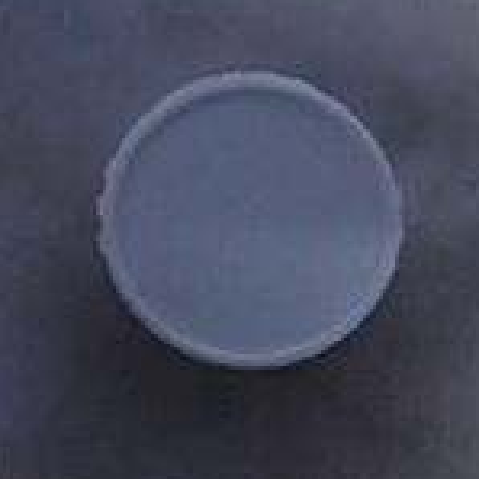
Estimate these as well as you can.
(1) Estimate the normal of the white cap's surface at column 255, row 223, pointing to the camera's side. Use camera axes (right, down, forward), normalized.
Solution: (0.09, 0.13, -0.99)
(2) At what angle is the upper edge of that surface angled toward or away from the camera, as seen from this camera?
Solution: 6 deg toward the camera
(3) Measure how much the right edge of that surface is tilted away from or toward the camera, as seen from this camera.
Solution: 6 deg away from the camera
